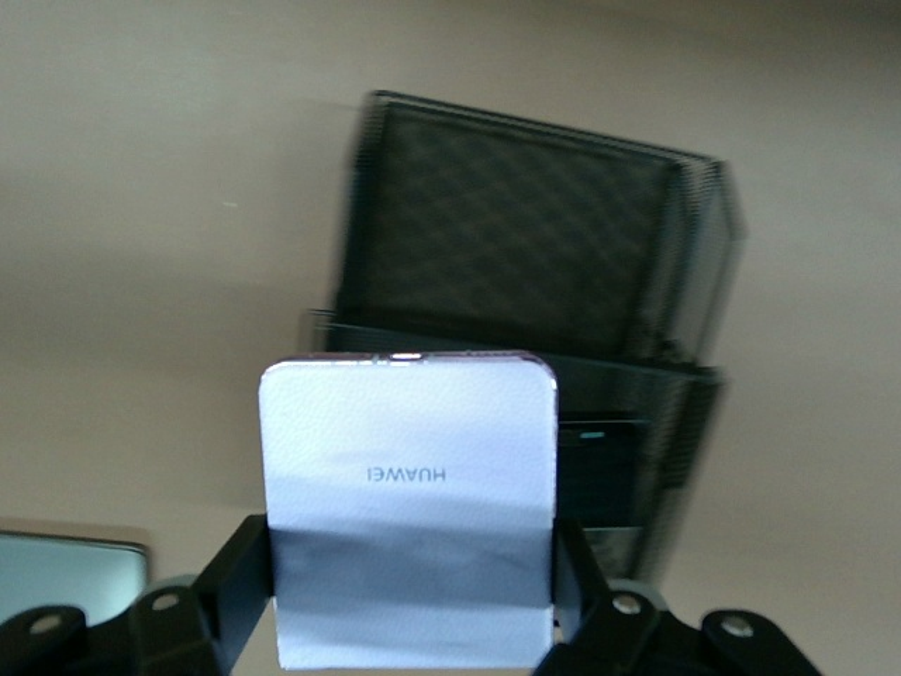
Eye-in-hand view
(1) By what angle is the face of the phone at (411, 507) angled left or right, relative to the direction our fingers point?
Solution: left by 3 deg
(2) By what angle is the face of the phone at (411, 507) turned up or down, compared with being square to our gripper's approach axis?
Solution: down by 2 deg
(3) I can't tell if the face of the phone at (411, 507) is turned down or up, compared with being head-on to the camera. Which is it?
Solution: down
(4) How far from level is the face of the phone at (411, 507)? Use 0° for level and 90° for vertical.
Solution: 10 deg
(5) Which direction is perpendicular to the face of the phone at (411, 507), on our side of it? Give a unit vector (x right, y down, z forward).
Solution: x=-0.04, y=0.15, z=-0.99
